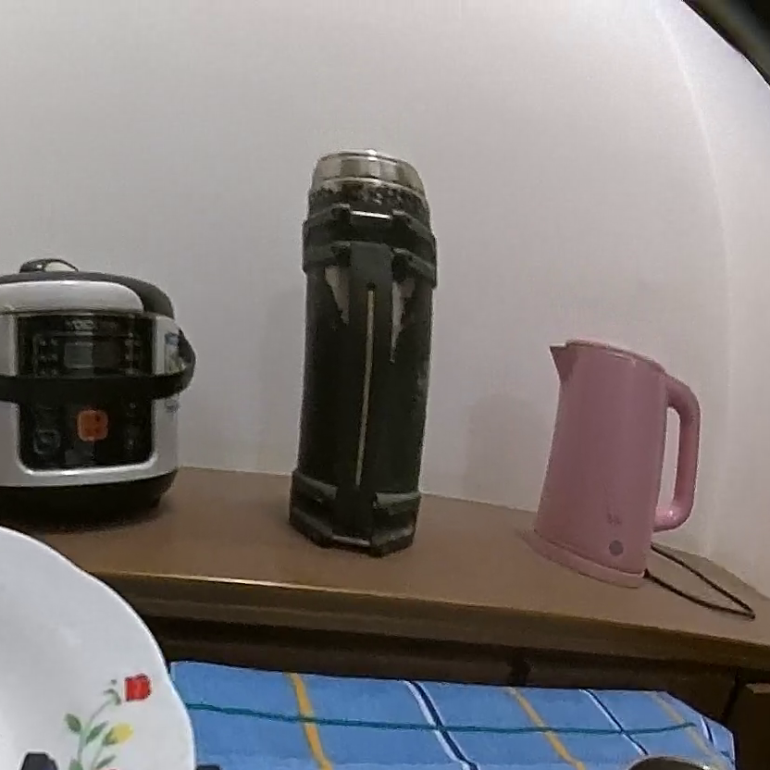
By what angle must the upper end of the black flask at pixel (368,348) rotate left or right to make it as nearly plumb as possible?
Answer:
Turn it right by 1 deg
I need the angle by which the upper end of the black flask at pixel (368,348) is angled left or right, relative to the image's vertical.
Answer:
Right by 3 deg
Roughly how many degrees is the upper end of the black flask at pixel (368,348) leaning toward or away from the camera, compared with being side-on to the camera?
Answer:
Away by 5 deg
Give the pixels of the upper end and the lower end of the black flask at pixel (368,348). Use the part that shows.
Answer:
(367,150) and (347,549)
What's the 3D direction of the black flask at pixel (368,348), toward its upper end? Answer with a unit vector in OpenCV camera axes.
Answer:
[0.12, -0.99, 0.02]
